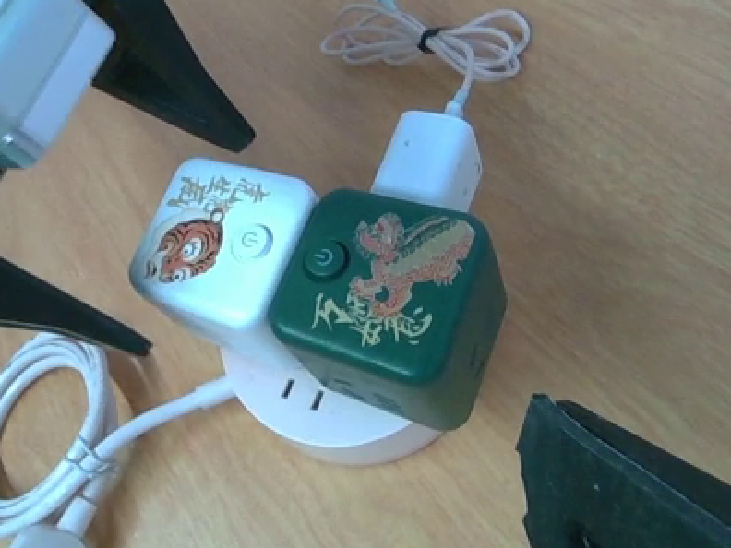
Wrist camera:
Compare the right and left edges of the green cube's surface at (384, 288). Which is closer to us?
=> Right.
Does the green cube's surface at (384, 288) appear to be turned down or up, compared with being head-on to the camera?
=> Up.
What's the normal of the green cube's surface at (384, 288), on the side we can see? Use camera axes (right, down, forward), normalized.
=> x=-0.24, y=-0.41, z=-0.88
